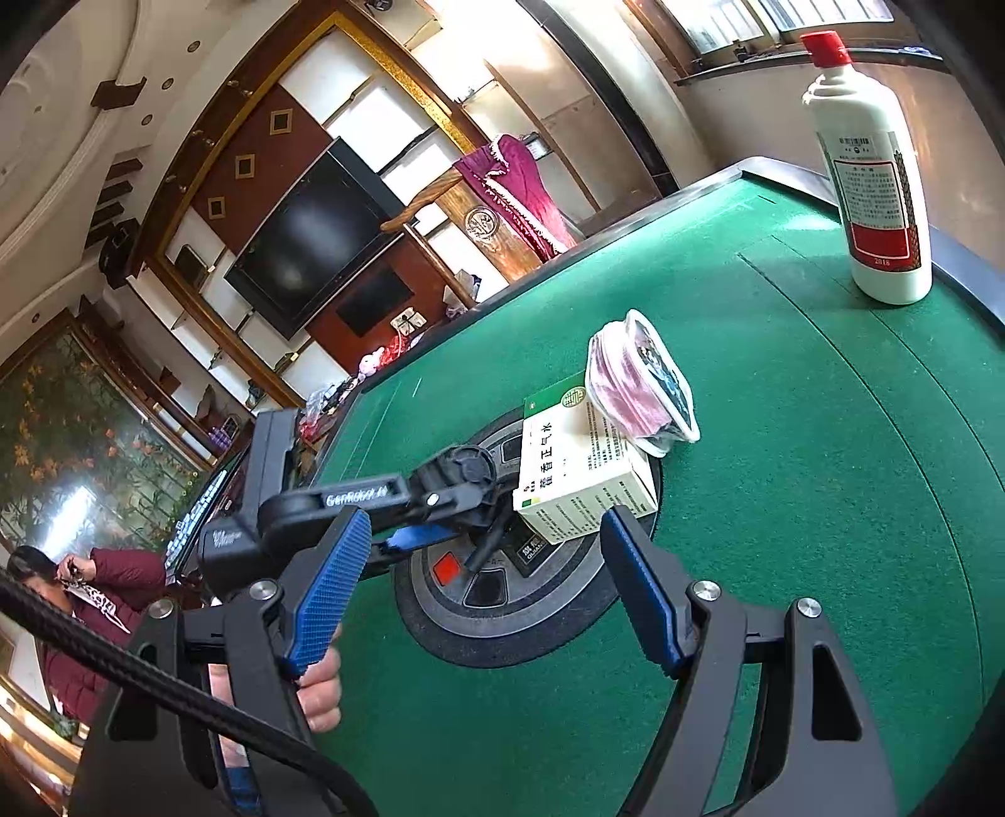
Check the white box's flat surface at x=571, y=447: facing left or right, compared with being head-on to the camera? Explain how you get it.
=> Normal (right, down, forward): (-0.55, -0.63, -0.54)
Result: left
